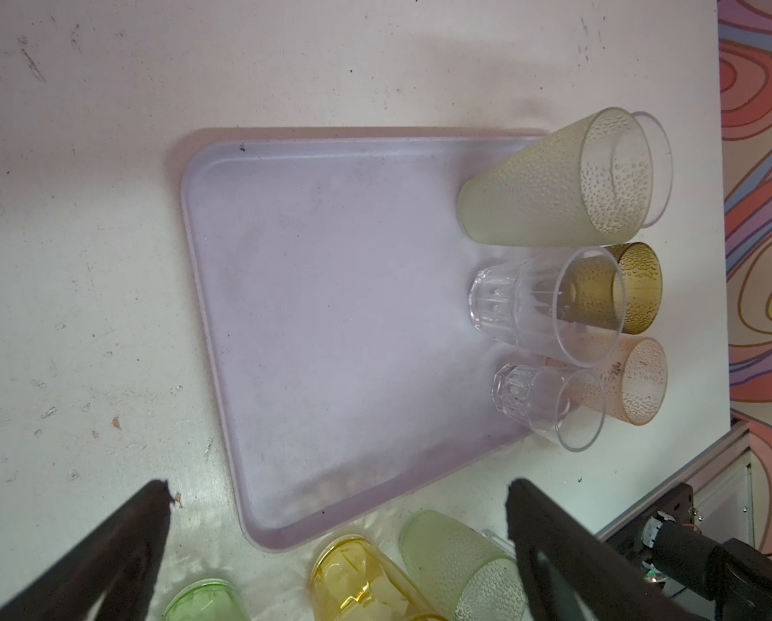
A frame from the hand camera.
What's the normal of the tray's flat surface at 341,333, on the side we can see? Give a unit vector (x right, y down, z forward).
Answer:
x=0.53, y=0.06, z=-0.84
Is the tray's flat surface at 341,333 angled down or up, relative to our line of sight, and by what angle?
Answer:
down by 8°
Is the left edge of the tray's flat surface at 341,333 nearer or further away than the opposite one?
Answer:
nearer
